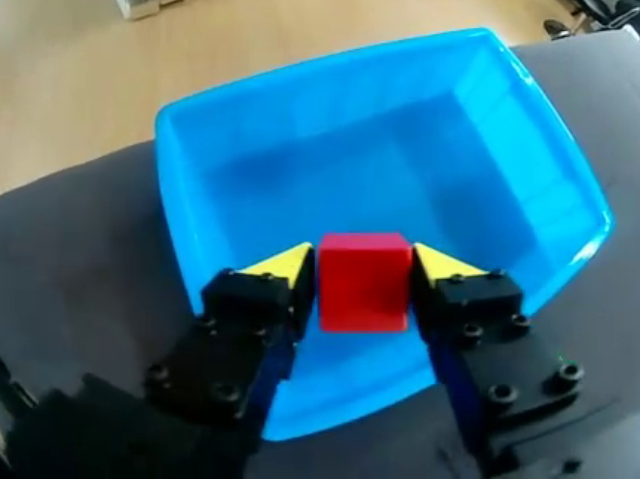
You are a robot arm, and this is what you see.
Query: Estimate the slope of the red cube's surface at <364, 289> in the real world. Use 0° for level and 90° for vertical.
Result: 25 degrees
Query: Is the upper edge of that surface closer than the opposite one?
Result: yes
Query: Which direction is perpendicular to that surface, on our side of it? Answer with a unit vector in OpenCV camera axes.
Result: x=-0.12, y=0.24, z=-0.96
